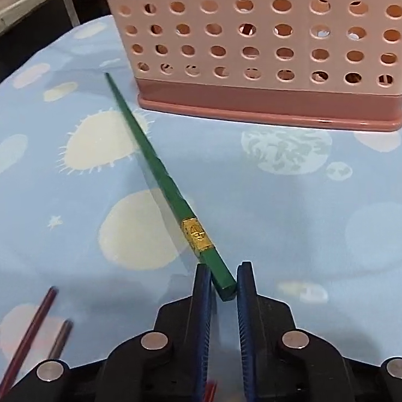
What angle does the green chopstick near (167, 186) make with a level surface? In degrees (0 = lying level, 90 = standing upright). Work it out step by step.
Ends: lower (234, 297); upper (105, 72)
Axis, upper to lower (right, down, forward): (0.41, 0.63, -0.66)
Up: (-0.19, -0.60, -0.78)
Result: 3°

